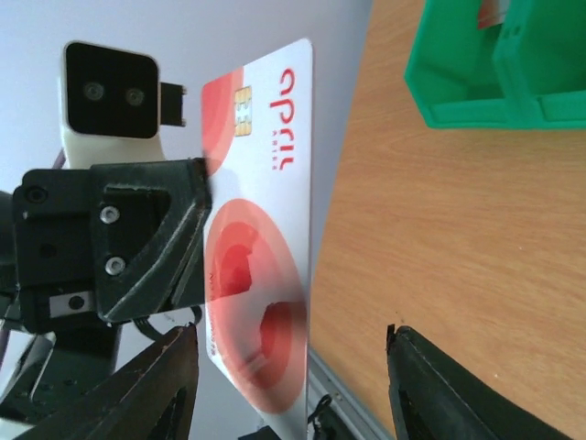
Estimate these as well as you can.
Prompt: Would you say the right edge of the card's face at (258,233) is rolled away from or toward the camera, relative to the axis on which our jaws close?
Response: toward

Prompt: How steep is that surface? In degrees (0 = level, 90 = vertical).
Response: 20°

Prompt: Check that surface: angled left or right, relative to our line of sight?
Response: left

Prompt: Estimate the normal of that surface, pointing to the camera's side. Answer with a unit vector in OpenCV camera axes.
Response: x=-0.78, y=0.06, z=-0.62

